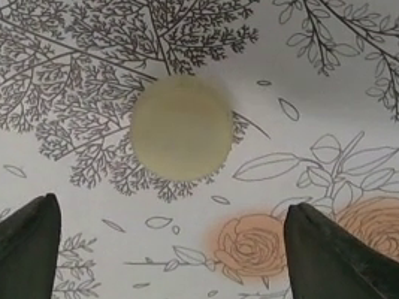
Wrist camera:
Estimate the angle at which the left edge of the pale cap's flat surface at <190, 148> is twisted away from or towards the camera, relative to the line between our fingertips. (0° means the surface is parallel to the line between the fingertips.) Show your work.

Normal (right, down, forward): (-0.08, 0.20, -0.98)
Line between the fingertips: (1.00, 0.00, 0.03)
Result: 7 deg away from the camera

